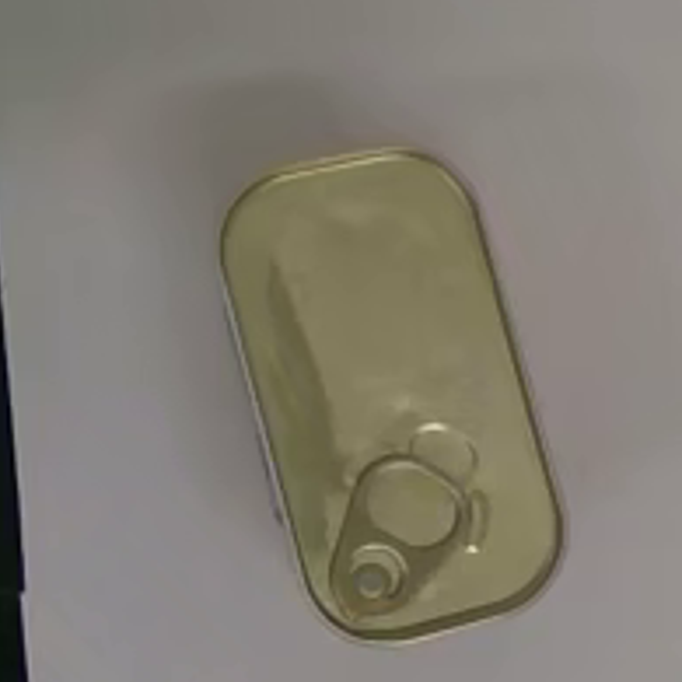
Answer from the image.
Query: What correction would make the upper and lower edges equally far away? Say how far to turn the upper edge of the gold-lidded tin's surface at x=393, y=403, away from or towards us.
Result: Turn it towards us by 7 degrees
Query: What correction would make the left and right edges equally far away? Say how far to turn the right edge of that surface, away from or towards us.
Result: Turn it towards us by 7 degrees
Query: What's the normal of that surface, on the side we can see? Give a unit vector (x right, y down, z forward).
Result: [0.08, -0.16, -0.98]
